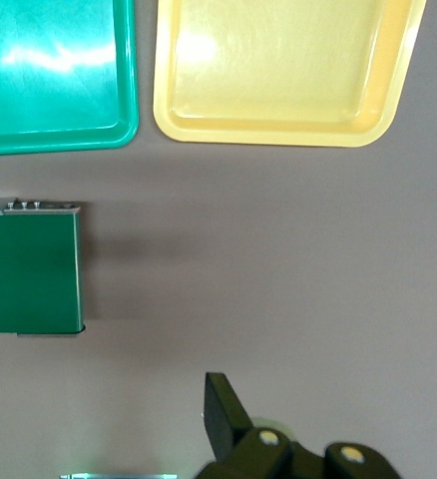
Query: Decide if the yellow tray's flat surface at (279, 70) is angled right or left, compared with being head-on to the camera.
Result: Right
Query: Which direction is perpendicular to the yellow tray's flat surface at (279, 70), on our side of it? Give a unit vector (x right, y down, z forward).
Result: x=0.22, y=0.34, z=-0.91
